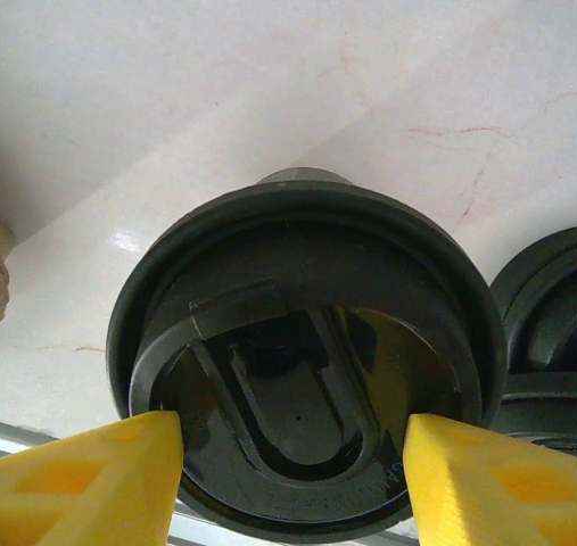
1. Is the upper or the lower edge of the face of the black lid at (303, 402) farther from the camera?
the lower edge
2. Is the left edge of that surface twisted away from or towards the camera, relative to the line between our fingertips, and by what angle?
0°
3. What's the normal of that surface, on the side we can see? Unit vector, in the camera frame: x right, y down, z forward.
[-0.01, 0.42, -0.91]
